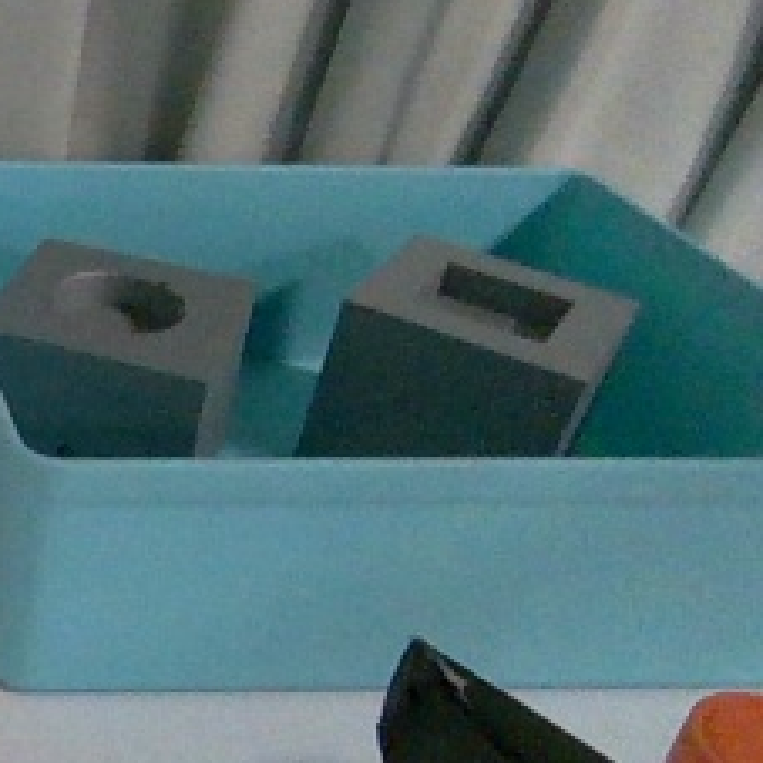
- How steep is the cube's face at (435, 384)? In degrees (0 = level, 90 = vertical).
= 88°.
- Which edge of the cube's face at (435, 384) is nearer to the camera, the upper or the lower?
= The upper edge.
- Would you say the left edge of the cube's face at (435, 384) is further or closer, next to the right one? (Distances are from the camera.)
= Further.
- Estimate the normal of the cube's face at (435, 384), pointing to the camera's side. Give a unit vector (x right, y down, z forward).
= x=-0.33, y=0.35, z=-0.88
